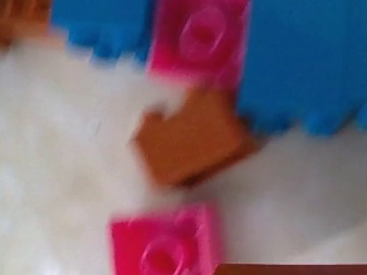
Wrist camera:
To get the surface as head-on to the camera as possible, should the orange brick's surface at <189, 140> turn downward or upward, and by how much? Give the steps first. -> Normal (right, down, forward): (-0.33, -0.09, -0.94)
Result: Turn it 5 deg down
